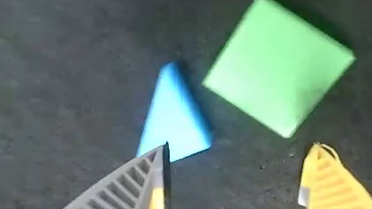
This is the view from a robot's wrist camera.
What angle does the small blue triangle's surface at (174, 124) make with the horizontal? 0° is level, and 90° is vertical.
2°.
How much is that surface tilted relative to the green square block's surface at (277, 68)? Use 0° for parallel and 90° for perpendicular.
2°.
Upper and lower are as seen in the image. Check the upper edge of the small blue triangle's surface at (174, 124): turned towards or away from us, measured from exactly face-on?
Towards.
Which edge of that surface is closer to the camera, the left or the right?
Right.
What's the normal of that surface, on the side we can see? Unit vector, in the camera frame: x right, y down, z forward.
[-0.30, 0.34, -0.89]
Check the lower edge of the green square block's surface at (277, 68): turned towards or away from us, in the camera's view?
Away.
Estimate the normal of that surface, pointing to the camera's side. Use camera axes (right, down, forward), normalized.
[-0.31, 0.30, -0.90]
